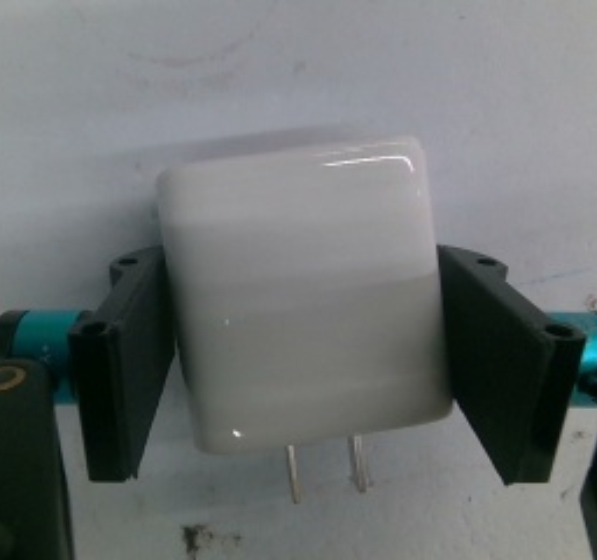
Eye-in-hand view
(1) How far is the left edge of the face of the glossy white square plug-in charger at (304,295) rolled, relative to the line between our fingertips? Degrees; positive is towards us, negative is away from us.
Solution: 3
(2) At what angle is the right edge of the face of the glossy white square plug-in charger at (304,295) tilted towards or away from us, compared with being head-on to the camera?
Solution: Away by 8 degrees
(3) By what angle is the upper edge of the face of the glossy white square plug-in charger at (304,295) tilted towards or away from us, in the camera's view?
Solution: Towards by 6 degrees
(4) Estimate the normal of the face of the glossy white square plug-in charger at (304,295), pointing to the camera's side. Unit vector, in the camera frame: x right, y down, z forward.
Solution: x=0.13, y=0.07, z=-0.99
